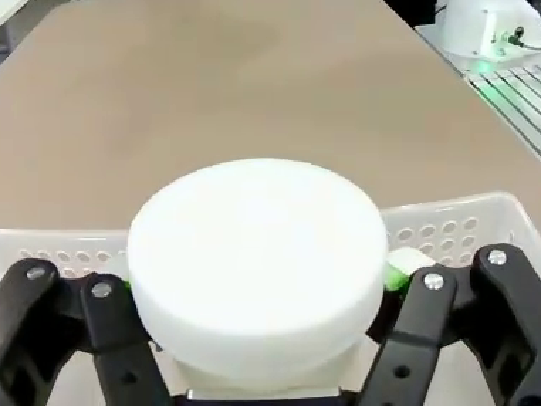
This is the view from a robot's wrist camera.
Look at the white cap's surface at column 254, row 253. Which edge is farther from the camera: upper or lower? upper
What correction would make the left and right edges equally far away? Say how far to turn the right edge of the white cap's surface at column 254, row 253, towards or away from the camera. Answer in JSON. {"turn": "away", "degrees": 5}
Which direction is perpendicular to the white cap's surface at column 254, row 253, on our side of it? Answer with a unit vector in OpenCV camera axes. [-0.05, -0.74, -0.67]
